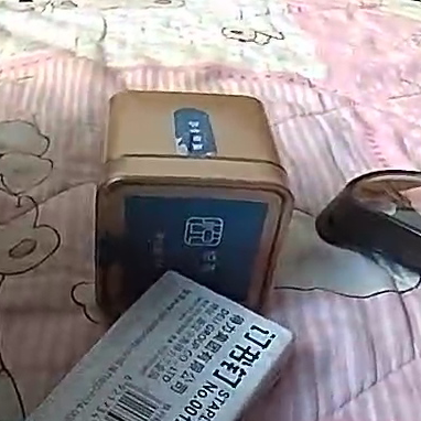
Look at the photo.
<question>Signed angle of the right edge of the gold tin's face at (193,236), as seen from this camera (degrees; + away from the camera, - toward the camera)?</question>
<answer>5</answer>
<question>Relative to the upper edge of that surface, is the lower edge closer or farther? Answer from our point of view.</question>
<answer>farther</answer>
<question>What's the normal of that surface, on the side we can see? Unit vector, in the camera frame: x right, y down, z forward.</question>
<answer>(0.09, 0.53, -0.84)</answer>
